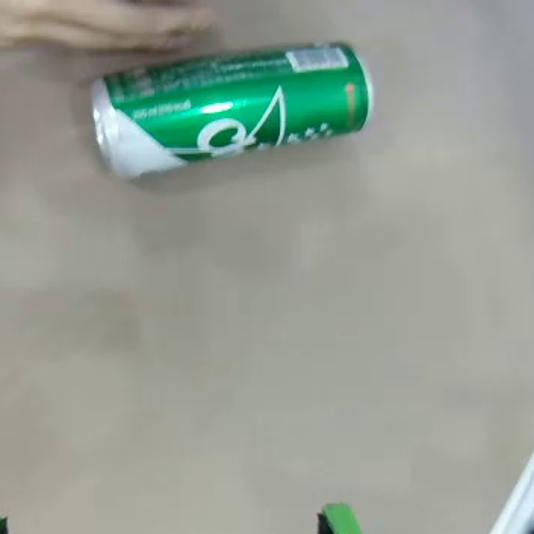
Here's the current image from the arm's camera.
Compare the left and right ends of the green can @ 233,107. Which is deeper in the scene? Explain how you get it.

Ends: right 371,86; left 96,137
Axis, left to right (right, down, forward): (0.94, -0.24, 0.25)
Result: the right end

